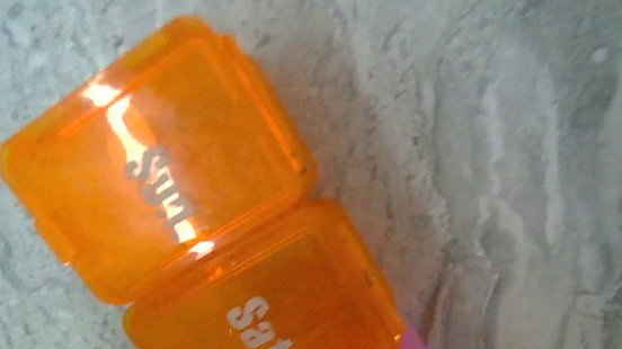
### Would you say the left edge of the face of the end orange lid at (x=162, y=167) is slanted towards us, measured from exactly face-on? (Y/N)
N

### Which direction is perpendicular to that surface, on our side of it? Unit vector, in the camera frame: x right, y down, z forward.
x=-0.08, y=0.08, z=-0.99

